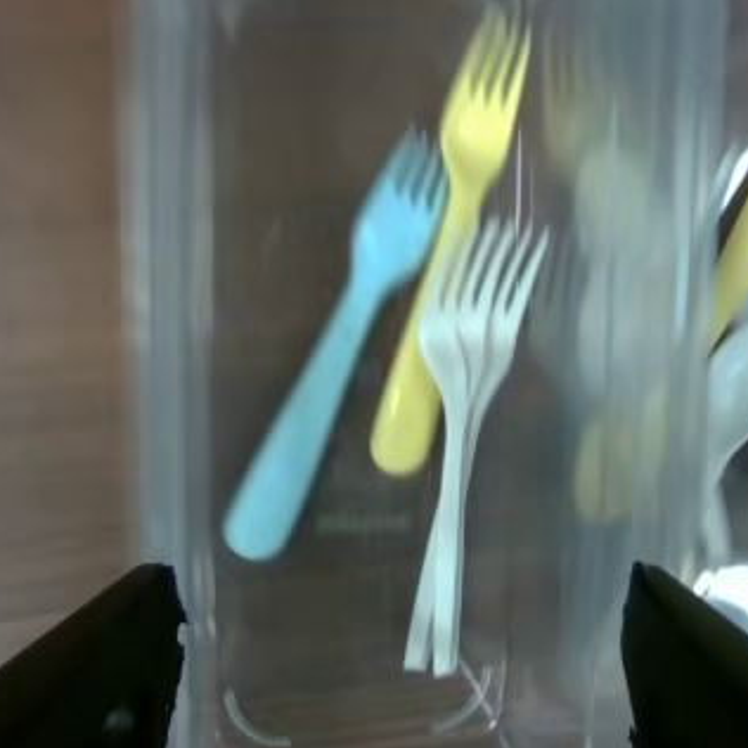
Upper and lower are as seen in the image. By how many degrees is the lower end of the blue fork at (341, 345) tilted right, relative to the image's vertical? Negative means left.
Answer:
-26
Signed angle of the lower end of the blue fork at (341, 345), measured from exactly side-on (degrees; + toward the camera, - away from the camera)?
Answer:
-4
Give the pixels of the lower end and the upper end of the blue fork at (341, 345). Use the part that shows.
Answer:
(240, 555) and (439, 141)
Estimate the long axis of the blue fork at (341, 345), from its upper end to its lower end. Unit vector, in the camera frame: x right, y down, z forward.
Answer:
x=-0.43, y=0.90, z=0.07
